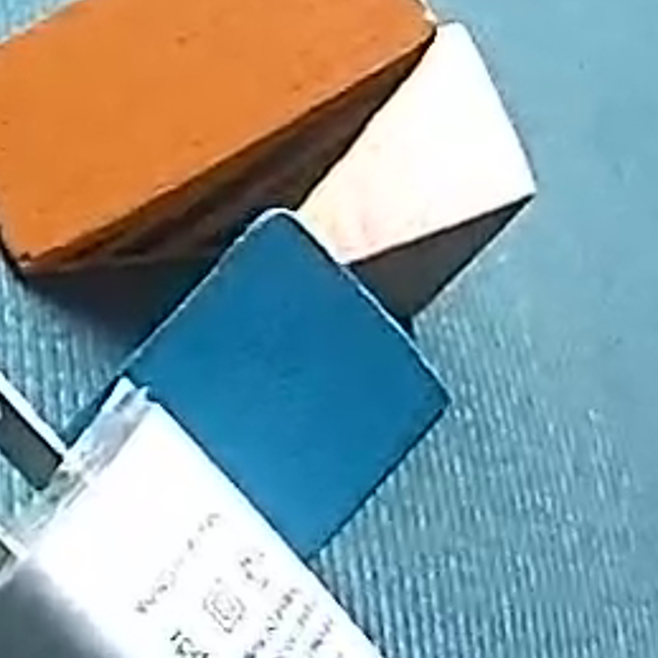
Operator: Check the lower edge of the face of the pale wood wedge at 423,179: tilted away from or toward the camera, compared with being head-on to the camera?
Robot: toward
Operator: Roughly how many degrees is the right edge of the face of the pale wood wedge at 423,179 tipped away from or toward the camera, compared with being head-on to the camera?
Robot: 2° toward
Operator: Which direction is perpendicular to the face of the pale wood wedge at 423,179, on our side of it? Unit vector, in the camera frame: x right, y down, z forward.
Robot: (-0.07, -0.46, -0.88)
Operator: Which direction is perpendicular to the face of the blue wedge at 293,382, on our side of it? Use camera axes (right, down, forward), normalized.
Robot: (0.18, -0.07, -0.98)
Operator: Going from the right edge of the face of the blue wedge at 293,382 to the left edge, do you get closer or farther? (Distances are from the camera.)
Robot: closer
